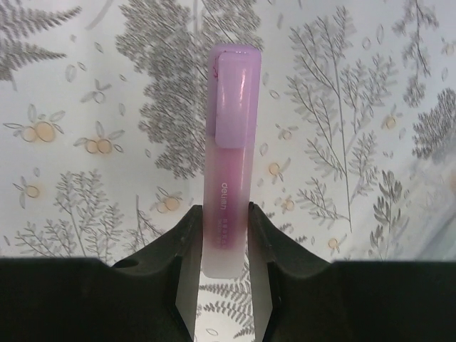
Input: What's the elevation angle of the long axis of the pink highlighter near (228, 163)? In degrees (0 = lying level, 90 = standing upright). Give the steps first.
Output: Ends: lower (221, 278); upper (235, 44)
Axis, upper to lower (right, down, forward): [-0.06, 0.92, 0.38]
Up: [0.15, 0.29, -0.95]
Result: 6 degrees
